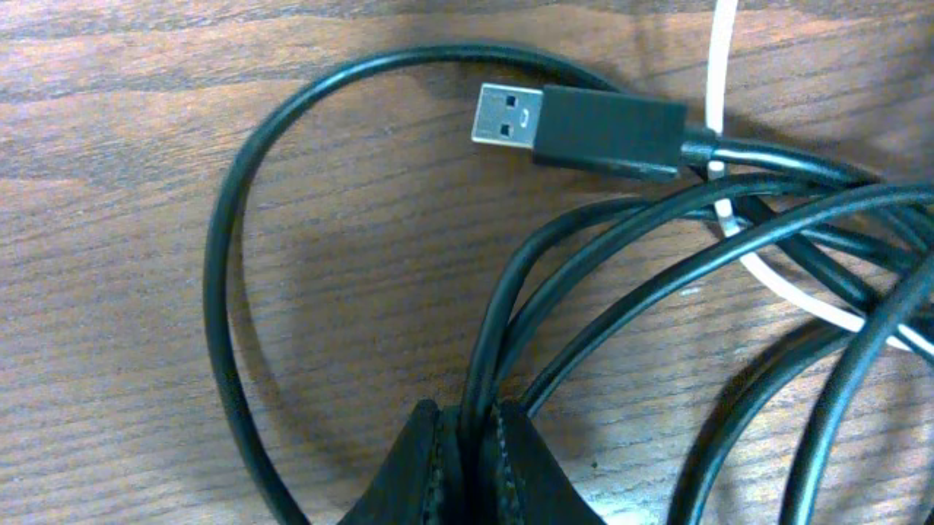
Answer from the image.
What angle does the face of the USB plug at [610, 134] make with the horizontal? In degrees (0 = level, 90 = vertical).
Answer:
8°.
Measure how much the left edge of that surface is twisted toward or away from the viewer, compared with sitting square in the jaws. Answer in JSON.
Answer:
{"direction": "away", "degrees": 7}
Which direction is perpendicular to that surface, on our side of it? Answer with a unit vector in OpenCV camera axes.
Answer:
x=-0.13, y=-0.02, z=-0.99
